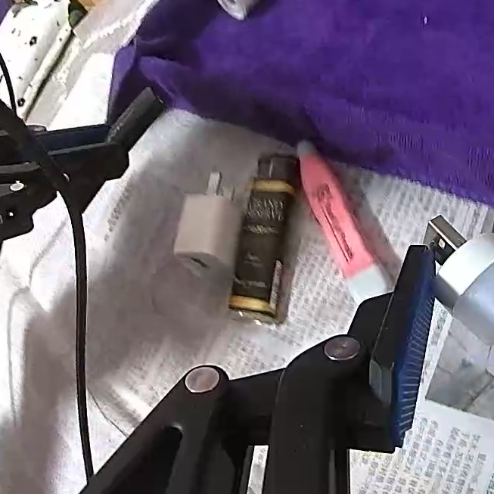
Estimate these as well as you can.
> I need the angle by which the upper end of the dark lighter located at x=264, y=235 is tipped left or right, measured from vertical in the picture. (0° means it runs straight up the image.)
Right by 10°
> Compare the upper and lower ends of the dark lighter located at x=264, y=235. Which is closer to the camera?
Lower
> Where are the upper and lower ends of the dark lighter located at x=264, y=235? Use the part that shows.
x=280, y=152 and x=252, y=319
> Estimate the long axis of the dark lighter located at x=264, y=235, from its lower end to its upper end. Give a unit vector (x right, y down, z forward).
[0.19, -0.94, 0.27]
